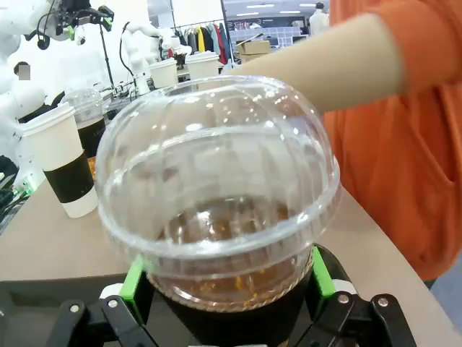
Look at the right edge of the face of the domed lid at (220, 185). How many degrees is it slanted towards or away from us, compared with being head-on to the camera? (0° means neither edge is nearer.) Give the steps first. Normal (right, down, forward): (-0.02, -0.09, -1.00)
Result: 3 degrees towards us
